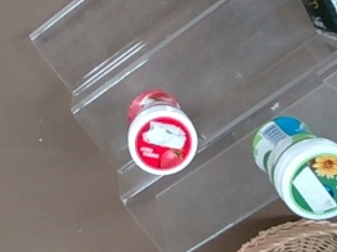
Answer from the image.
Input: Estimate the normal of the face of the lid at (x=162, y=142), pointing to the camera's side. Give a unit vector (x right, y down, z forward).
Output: [0.16, 0.28, -0.95]
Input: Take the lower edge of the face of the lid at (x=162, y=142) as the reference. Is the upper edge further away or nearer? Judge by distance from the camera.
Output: nearer
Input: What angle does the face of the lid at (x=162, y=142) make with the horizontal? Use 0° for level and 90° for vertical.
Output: 2°
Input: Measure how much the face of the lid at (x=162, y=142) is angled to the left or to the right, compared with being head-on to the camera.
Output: 9° to the right
